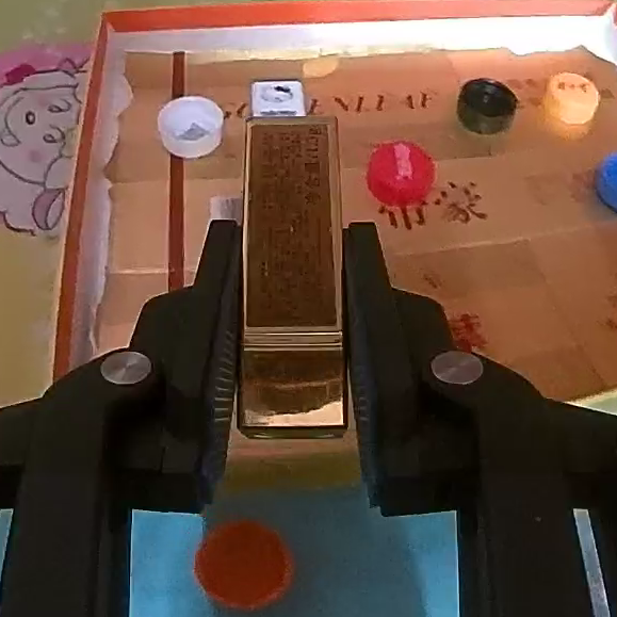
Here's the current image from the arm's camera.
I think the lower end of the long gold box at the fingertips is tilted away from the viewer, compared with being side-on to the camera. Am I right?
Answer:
No.
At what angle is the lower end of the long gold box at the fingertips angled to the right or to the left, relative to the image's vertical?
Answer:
To the left by 2 degrees.
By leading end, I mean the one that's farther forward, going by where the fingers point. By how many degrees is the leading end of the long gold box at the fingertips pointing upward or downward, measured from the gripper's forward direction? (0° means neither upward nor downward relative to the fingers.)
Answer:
Upward by 38 degrees.
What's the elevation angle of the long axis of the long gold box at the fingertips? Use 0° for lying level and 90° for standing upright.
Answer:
13 degrees.
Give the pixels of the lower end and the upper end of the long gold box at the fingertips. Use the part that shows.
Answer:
[286, 438] and [297, 111]
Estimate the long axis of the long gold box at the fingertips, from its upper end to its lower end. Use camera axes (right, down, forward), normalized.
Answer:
x=-0.02, y=0.96, z=-0.27
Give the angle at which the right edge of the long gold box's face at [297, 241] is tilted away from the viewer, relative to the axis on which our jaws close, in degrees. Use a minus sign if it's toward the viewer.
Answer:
0
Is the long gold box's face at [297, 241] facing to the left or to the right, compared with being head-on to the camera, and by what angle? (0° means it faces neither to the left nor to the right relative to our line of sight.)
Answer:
To the right by 1 degree.
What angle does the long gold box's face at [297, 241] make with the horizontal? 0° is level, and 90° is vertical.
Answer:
12 degrees.
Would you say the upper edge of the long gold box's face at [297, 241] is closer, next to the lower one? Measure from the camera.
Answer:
No.
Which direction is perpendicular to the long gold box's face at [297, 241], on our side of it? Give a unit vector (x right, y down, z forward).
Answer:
x=0.03, y=-0.29, z=-0.96
